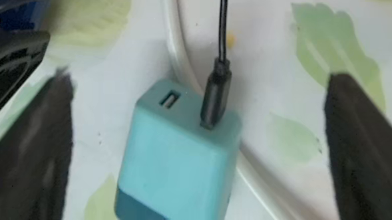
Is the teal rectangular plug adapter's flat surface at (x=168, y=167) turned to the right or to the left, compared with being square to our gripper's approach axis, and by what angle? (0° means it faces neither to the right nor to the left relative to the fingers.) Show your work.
Normal (right, down, forward): (-0.22, 0.35, -0.91)
Fingers: (0.01, -0.83, 0.56)
Result: 14° left.

